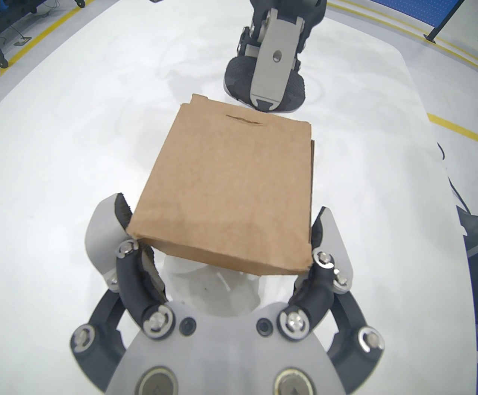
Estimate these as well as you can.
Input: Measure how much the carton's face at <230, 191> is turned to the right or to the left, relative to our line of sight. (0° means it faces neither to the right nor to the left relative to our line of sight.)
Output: 6 deg to the right.
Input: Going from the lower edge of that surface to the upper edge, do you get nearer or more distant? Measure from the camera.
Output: More distant.
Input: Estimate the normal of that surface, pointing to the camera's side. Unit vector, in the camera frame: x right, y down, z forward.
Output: [0.14, -0.44, -0.89]
